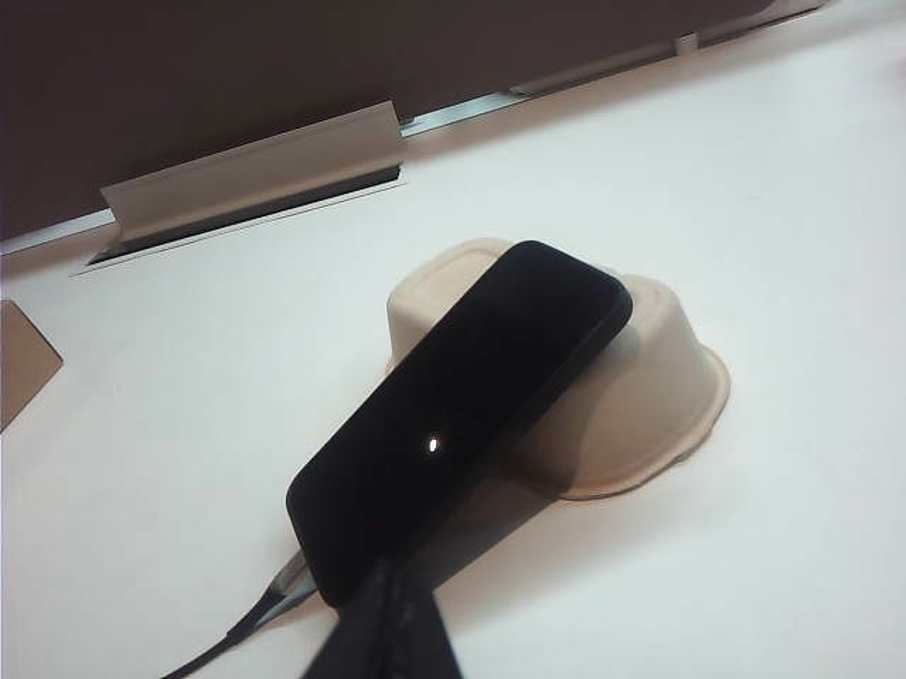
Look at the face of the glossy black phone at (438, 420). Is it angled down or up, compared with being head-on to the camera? up
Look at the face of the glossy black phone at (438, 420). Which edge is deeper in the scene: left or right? the left edge
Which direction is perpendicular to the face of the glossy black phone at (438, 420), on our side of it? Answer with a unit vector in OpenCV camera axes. x=-0.47, y=-0.49, z=-0.74
